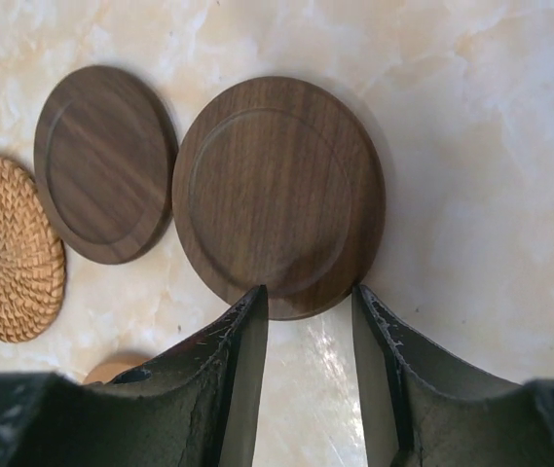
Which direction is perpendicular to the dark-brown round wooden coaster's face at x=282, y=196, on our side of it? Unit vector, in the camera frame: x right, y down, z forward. x=-0.48, y=0.11, z=-0.87
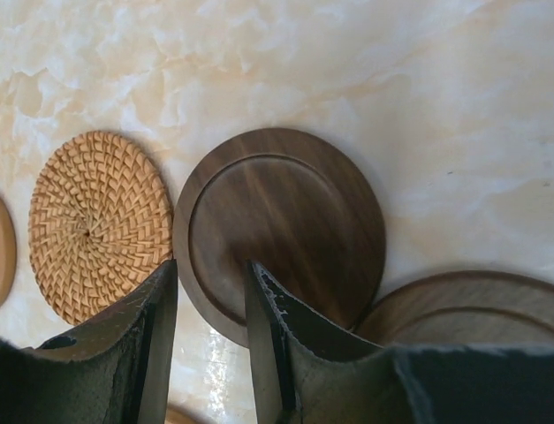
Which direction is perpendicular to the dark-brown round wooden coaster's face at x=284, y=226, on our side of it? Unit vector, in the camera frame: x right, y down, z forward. x=-0.35, y=0.00, z=-0.94
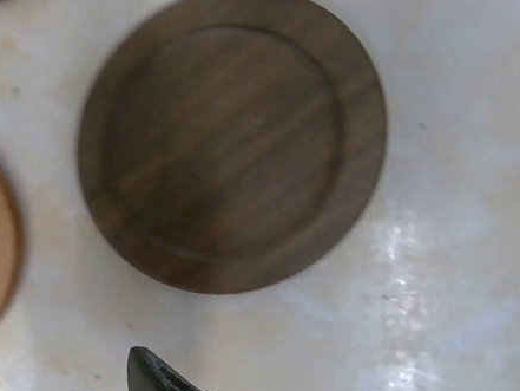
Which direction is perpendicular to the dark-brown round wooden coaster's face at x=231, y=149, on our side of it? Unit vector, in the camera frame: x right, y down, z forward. x=0.06, y=0.02, z=-1.00
